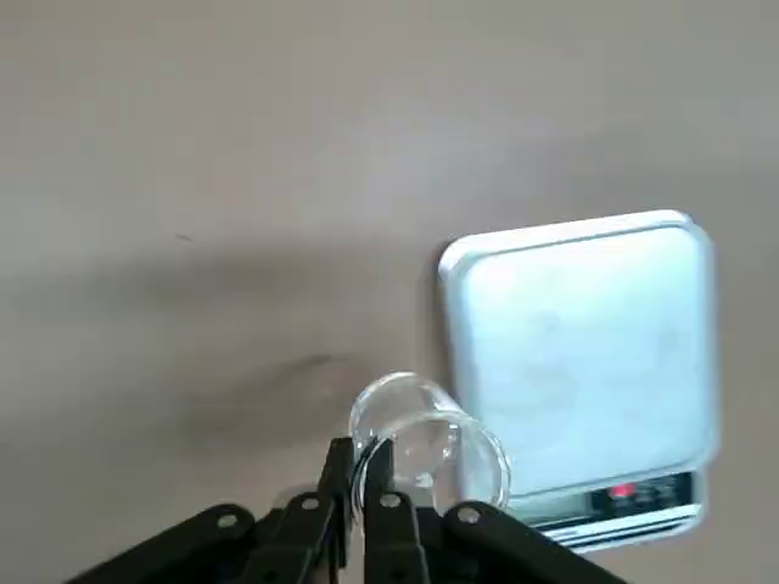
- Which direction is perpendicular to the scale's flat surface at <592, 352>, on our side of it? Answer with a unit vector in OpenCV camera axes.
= [0.07, 0.17, -0.98]
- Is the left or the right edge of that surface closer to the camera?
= left
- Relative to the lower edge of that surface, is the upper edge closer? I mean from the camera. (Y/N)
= Y
